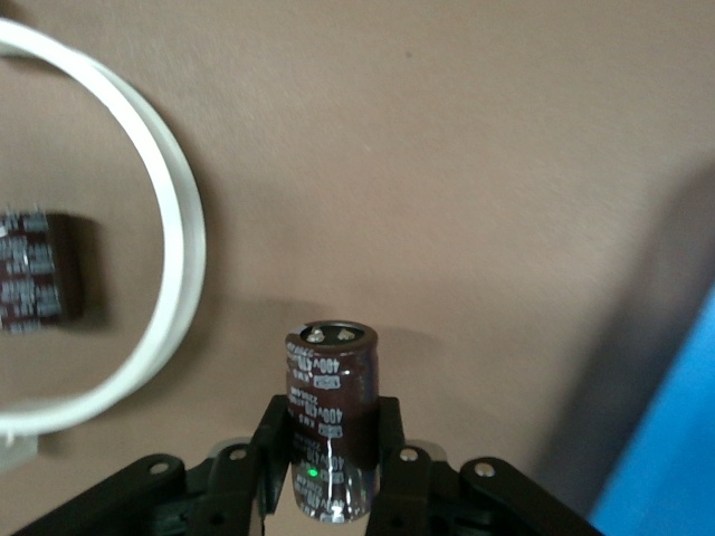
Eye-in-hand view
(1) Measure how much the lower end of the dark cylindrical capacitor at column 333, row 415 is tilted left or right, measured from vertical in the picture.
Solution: 3 degrees right
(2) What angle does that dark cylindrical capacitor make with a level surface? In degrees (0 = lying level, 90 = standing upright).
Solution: 2 degrees
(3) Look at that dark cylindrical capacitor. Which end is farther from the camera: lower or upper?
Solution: lower
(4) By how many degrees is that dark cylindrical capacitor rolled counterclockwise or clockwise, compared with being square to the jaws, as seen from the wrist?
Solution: 1 degree counterclockwise
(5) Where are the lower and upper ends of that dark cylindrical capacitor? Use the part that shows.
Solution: column 339, row 522 and column 328, row 321
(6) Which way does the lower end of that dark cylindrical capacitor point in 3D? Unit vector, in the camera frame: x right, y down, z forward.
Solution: x=0.04, y=0.99, z=0.15
